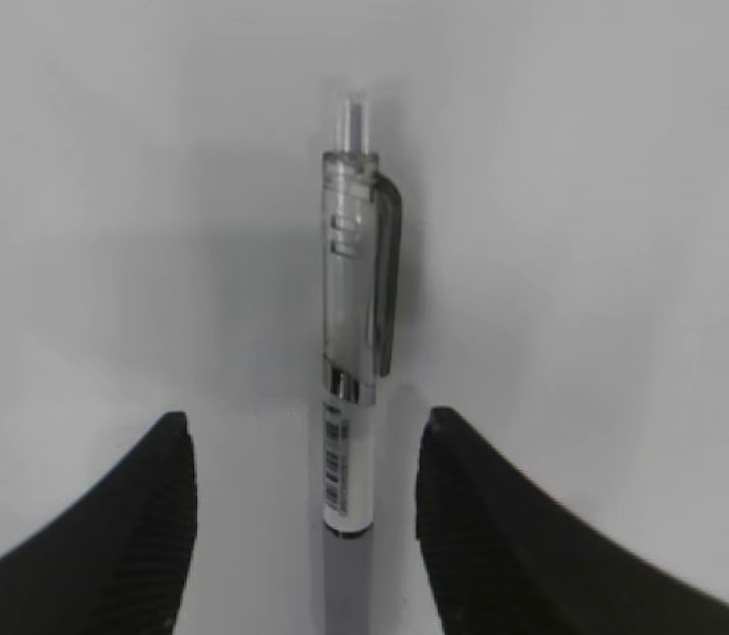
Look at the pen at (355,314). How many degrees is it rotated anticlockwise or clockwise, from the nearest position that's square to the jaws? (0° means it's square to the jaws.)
clockwise by 1°
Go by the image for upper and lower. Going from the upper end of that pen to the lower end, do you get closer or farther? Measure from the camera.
farther
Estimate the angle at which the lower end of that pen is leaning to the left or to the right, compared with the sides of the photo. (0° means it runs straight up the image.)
left by 2°
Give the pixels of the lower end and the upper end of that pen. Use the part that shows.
(348,539) and (362,95)
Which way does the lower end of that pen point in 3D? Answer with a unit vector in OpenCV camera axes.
x=-0.04, y=0.97, z=0.25
